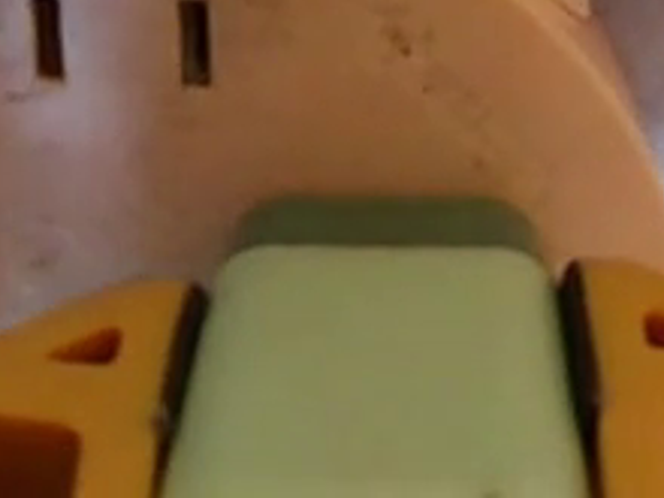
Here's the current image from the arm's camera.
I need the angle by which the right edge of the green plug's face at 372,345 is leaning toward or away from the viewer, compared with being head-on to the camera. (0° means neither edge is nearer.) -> 1 deg away from the viewer
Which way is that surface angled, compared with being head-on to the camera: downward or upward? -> Upward
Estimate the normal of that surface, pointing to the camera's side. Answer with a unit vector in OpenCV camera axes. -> x=0.00, y=-0.87, z=-0.49
